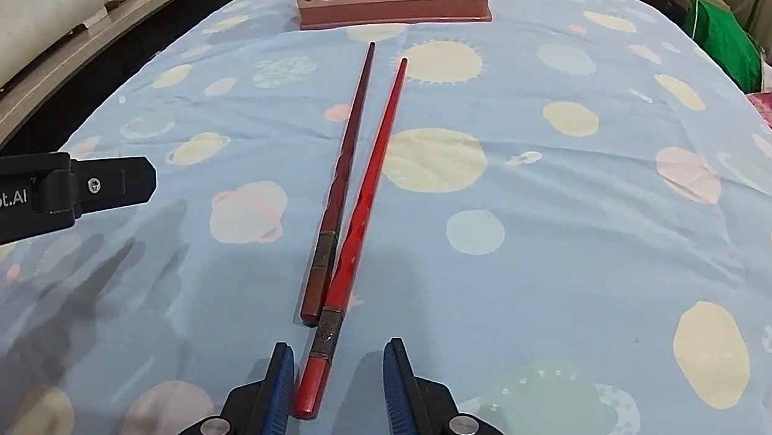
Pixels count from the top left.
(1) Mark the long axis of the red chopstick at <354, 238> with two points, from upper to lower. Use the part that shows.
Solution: <404, 58> and <302, 419>
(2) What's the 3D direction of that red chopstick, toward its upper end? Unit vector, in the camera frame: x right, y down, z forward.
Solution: [0.17, -0.73, 0.66]
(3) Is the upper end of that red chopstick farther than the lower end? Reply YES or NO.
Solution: YES
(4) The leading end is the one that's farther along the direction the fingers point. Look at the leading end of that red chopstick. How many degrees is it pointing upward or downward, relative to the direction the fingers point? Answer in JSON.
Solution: {"direction": "up", "degrees": 41}
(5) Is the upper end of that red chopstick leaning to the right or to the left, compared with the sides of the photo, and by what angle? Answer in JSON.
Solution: {"direction": "right", "degrees": 16}
